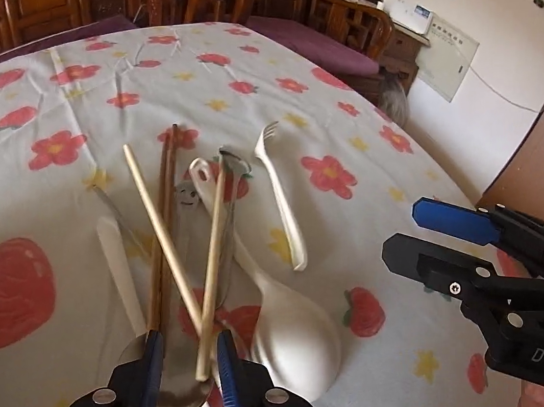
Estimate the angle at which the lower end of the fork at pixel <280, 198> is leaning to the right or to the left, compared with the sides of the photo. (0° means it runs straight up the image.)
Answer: Right by 21 deg.
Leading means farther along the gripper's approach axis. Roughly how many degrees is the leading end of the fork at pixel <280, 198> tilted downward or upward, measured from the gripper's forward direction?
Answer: Up by 44 deg.
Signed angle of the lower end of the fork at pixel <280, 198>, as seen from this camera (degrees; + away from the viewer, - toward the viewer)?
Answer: -42
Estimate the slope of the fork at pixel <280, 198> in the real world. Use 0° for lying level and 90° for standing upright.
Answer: 1 deg.
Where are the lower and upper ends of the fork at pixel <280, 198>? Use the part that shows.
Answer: <305, 269> and <252, 128>
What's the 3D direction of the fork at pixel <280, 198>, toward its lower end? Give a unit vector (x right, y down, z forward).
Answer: (0.25, 0.74, -0.63)
